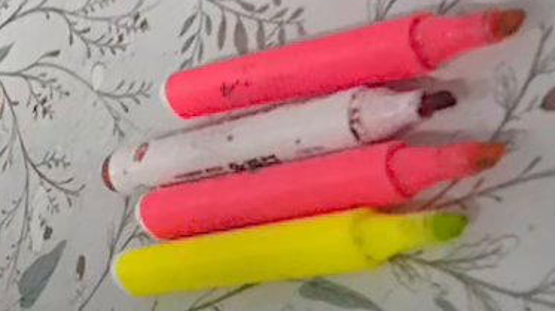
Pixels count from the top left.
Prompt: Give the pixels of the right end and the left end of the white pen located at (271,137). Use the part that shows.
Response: (455,97) and (103,173)

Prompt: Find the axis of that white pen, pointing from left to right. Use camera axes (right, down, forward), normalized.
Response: (0.76, -0.14, -0.63)

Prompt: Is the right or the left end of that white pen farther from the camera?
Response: left

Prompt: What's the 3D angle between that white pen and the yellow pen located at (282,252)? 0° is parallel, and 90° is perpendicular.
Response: 3°

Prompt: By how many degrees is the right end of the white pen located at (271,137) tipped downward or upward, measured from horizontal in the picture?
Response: 12° up

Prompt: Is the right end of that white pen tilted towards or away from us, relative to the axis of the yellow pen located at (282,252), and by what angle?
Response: 0°

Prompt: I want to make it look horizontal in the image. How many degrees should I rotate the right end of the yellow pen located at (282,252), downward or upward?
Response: turn it 9° down

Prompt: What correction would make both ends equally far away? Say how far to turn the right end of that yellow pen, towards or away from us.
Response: turn it 41° away from us

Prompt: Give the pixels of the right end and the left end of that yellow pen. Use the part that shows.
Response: (465,223) and (114,278)

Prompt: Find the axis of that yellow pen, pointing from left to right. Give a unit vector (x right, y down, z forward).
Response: (0.76, -0.18, -0.63)

